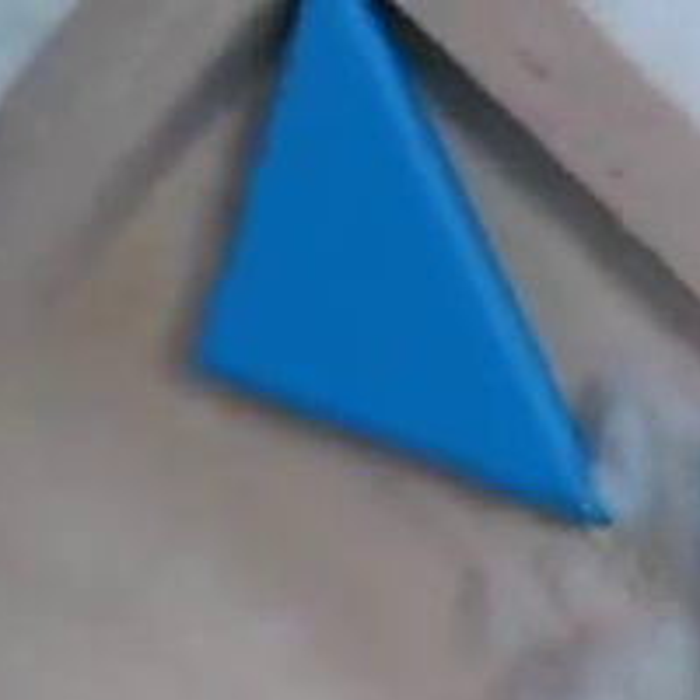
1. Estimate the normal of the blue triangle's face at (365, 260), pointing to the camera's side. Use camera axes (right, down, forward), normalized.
(-0.38, 0.03, -0.93)
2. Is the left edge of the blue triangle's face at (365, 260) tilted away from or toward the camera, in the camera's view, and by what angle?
22 degrees away.
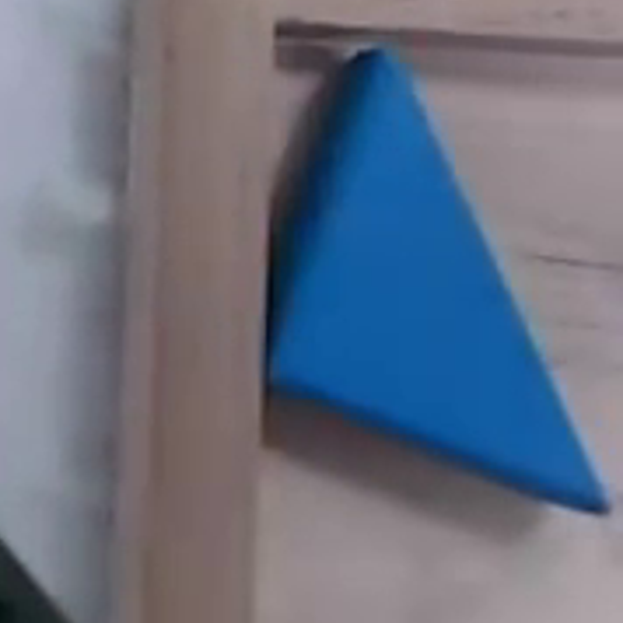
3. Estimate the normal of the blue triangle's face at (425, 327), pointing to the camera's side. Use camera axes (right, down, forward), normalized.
(0.44, 0.03, -0.90)
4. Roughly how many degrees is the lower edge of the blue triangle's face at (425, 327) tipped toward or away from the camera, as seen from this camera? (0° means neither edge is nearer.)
2 degrees away.
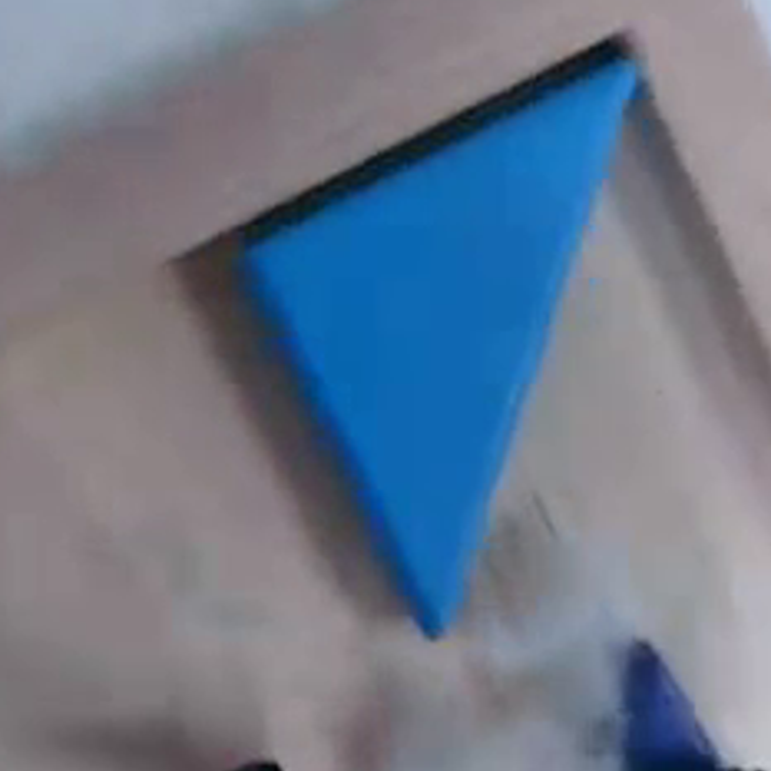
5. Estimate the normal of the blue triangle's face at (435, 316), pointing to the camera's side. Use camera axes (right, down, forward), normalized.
(0.16, 0.08, -0.98)
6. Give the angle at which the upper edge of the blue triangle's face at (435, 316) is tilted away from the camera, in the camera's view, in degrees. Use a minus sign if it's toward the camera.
-2
